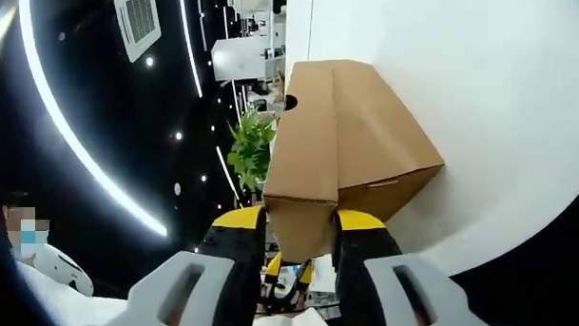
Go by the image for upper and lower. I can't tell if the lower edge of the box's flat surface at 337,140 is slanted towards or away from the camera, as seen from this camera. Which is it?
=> towards
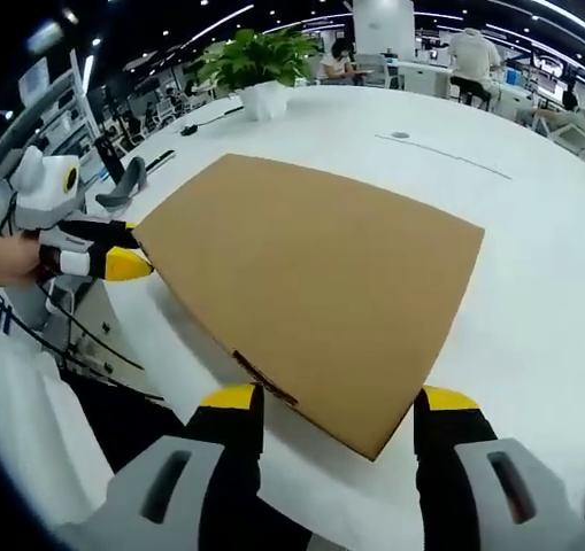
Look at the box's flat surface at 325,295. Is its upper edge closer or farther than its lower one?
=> farther
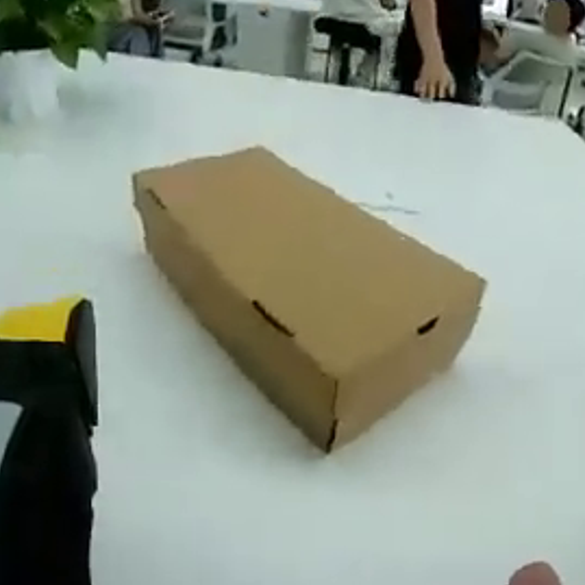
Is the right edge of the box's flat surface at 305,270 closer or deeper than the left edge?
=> deeper
